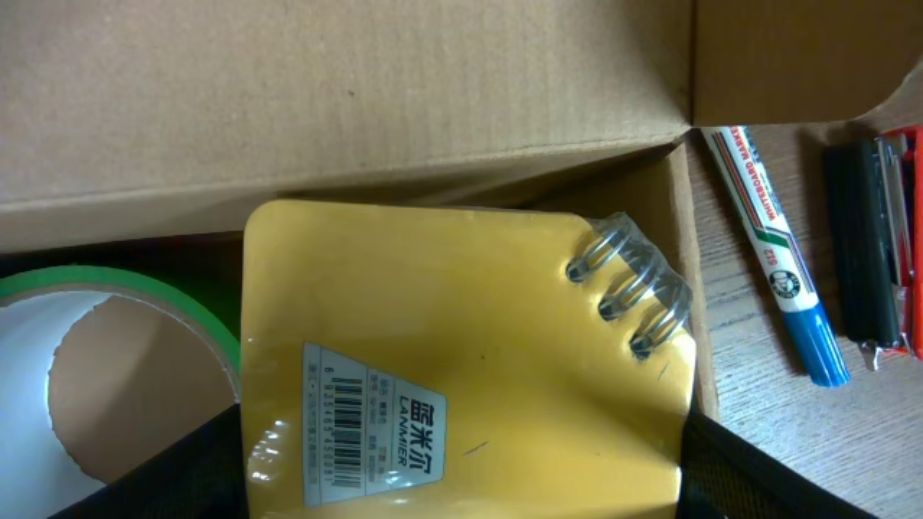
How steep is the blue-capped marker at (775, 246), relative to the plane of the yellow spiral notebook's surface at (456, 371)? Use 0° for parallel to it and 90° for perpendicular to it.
3 deg
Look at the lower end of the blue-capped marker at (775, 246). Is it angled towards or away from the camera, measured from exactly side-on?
away
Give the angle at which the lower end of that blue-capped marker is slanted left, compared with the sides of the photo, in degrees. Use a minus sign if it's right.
-23
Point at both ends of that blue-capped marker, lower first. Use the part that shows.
(835, 386) and (720, 120)
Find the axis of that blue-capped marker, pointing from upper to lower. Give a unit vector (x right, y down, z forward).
(0.45, 0.89, 0.10)
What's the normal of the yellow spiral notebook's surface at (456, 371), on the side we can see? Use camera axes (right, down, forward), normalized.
(0.01, 0.05, -1.00)
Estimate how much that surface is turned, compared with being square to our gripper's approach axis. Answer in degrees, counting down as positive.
-23
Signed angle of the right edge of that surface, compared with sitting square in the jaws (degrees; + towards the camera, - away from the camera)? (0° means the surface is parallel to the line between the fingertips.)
-1
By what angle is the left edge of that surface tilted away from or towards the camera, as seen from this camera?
0 deg
